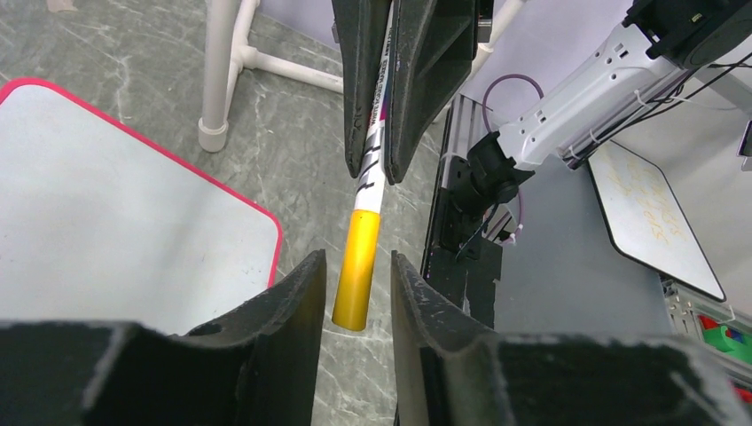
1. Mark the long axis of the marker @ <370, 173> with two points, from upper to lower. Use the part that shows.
<393, 4> and <350, 330>
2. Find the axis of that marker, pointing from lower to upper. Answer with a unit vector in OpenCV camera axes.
(0.12, -0.97, 0.21)
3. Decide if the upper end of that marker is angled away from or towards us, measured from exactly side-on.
Away
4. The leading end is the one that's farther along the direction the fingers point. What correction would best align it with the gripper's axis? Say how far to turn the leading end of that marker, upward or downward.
Turn it down by 27 degrees
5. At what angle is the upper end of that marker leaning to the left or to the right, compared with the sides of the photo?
Right by 7 degrees
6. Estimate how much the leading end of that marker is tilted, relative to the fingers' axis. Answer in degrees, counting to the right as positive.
7
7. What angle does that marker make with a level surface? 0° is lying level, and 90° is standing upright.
21 degrees
